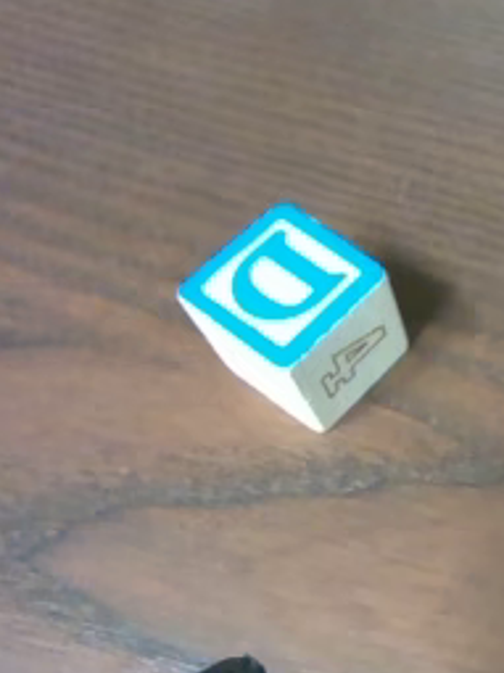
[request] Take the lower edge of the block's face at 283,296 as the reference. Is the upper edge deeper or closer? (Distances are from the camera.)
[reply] Deeper.
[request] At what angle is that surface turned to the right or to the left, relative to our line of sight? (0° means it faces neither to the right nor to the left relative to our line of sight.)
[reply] 17° to the left.
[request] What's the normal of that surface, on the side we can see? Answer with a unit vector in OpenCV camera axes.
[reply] [-0.27, -0.51, -0.81]
